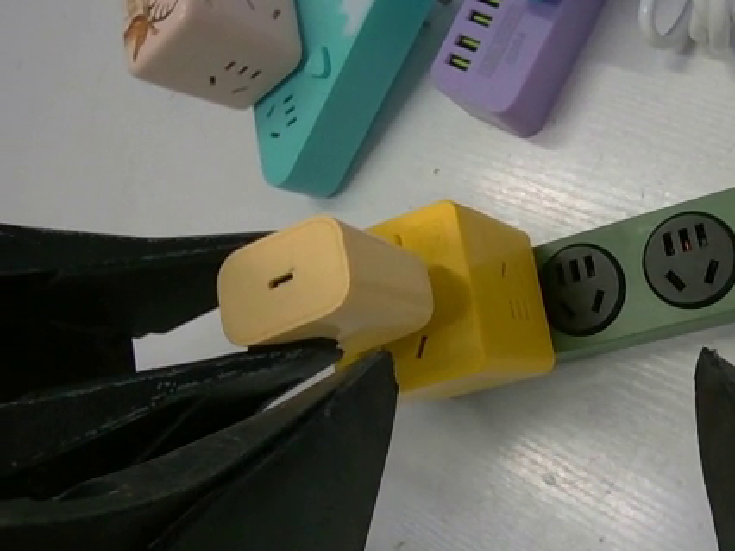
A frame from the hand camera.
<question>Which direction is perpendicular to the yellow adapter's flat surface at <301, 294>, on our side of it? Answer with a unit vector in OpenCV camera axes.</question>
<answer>(-0.59, -0.10, -0.80)</answer>
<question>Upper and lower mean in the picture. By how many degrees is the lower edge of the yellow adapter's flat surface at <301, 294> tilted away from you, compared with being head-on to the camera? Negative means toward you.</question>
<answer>-6</answer>
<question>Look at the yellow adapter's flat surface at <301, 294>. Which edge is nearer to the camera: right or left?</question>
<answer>right</answer>
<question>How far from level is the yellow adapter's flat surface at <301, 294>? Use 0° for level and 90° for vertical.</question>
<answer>3°</answer>
